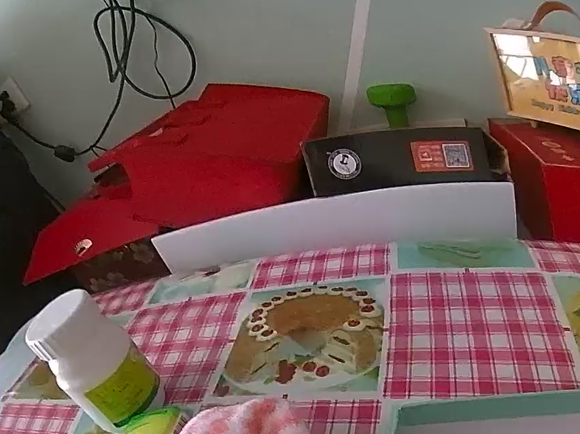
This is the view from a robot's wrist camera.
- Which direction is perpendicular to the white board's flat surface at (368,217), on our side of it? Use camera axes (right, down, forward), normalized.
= [-0.27, 0.24, -0.93]
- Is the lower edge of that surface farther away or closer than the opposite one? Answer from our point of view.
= farther away
